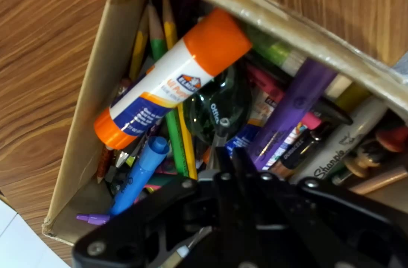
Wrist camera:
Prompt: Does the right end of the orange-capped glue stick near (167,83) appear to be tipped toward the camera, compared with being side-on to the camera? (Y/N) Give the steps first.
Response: Ends: right (237,23); left (101,140)
Axis, left to right (right, down, forward): (0.77, -0.53, -0.36)
Result: Y

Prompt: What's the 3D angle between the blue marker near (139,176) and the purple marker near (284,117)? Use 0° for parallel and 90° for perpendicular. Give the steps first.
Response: Ends: upper (163,138); lower (113,216)
Axis, lower to upper (right, down, forward): (0.51, -0.66, -0.56)
Other ends: upper (323,64); lower (250,165)
Other axis, lower to upper: (0.36, -0.72, -0.59)
Result: 9°

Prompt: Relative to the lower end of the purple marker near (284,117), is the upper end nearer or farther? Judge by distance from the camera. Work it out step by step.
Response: Ends: upper (323,64); lower (250,165)
Axis, lower to upper (right, down, forward): (0.36, -0.72, -0.59)
Result: Nearer

